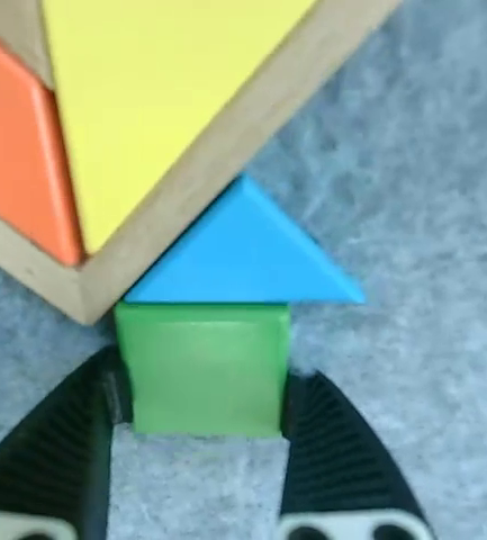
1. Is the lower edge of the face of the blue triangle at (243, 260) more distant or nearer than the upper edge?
More distant
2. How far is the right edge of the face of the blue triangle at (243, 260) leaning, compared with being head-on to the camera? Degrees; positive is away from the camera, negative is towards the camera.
0
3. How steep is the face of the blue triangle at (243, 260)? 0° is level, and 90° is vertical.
1°
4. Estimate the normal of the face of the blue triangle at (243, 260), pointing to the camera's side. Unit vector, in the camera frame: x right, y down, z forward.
(0.00, 0.46, -0.89)
